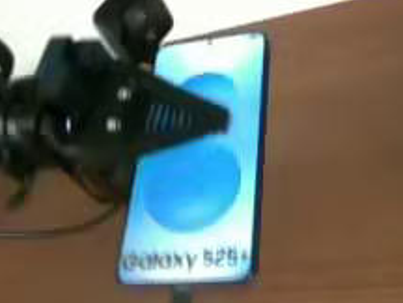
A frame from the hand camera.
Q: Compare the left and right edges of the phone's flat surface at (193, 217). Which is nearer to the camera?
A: The right edge.
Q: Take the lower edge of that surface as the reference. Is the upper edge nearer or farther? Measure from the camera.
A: Farther.
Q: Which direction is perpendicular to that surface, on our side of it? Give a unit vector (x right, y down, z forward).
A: [-0.33, -0.47, -0.82]
